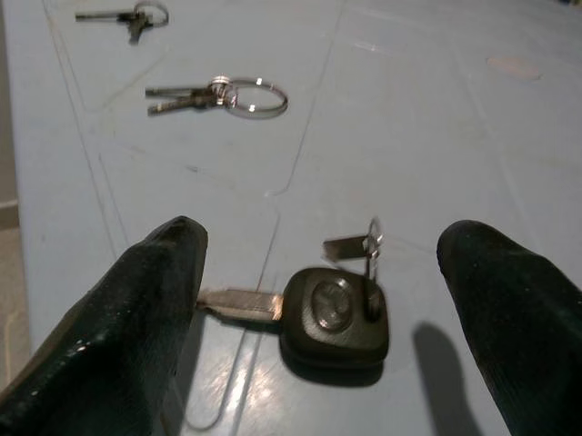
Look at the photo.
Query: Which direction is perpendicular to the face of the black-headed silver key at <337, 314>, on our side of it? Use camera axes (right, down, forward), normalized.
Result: (0.09, -0.69, -0.72)
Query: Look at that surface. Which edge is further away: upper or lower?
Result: the upper edge
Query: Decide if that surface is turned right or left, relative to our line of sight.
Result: right
